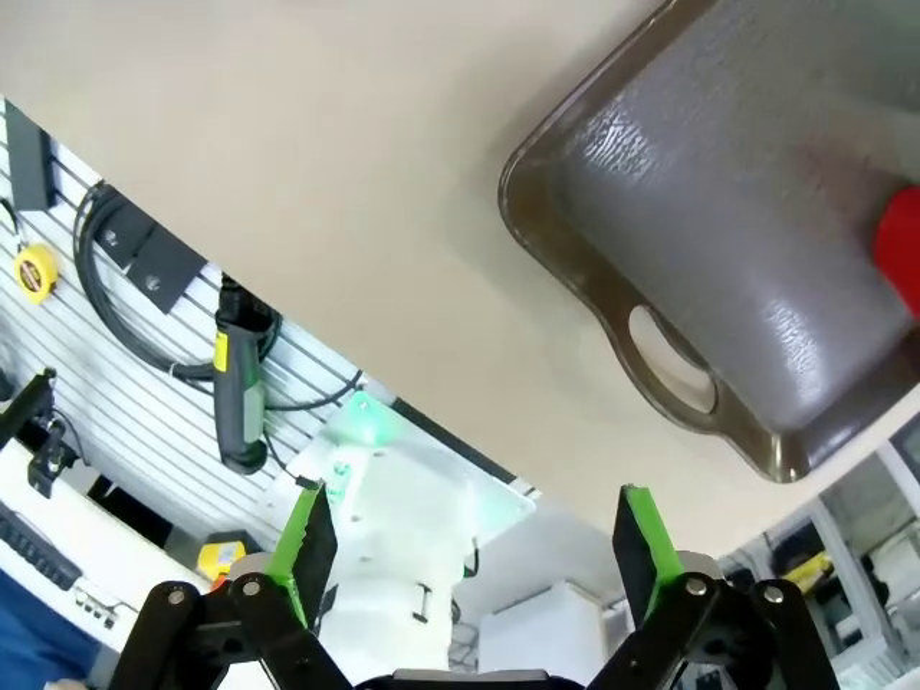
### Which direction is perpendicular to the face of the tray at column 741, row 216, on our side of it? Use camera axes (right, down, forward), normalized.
(-0.08, 0.53, -0.84)

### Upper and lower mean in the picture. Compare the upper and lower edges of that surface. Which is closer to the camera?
The upper edge

